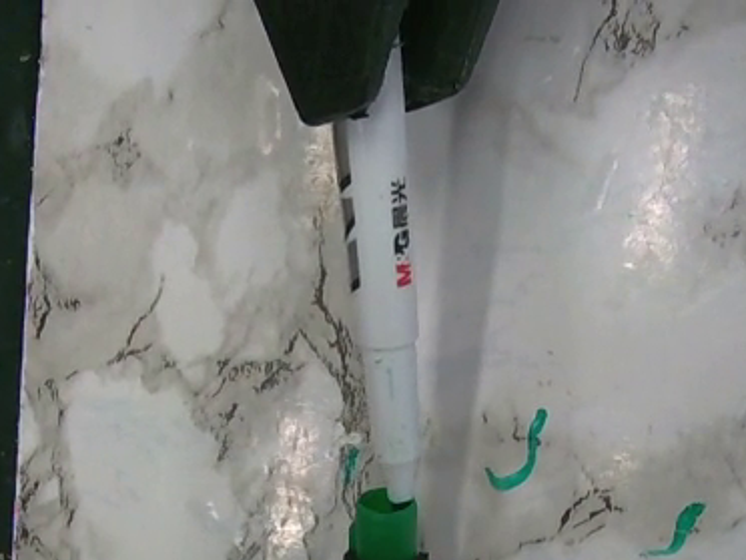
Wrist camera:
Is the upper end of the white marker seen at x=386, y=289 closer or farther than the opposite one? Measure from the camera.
Closer
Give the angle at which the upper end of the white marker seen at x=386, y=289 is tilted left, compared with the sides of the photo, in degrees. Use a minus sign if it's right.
4
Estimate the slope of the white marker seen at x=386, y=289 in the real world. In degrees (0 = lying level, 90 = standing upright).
21 degrees
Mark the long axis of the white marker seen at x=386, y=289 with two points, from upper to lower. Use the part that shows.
x=371, y=48 and x=399, y=503
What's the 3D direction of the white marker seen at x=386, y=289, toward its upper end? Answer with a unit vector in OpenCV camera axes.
[-0.06, -0.96, -0.29]
